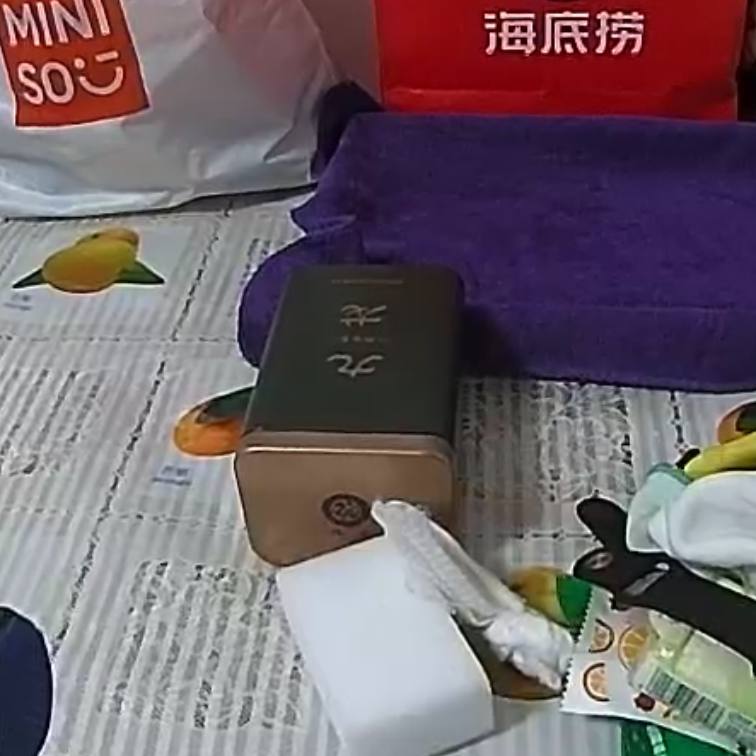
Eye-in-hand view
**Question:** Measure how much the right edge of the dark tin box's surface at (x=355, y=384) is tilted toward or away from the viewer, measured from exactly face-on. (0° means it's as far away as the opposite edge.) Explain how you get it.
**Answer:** Normal (right, down, forward): x=-0.07, y=-0.77, z=-0.64
Result: 8 degrees toward the viewer

